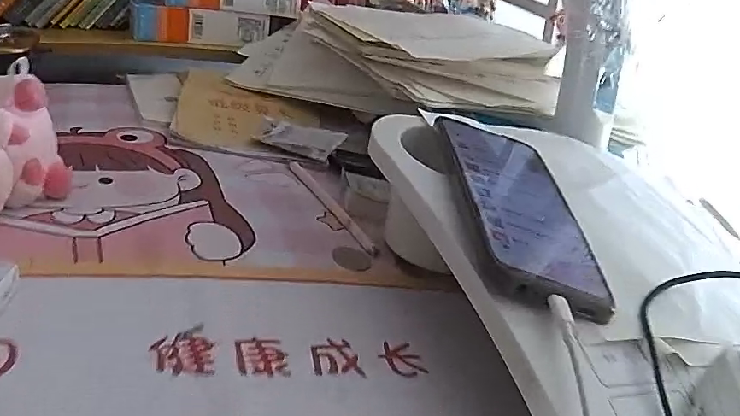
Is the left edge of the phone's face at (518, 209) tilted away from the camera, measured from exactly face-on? no
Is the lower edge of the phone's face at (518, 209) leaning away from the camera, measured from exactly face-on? no
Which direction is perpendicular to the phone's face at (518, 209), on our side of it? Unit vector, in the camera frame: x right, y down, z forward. [0.27, -0.83, -0.49]
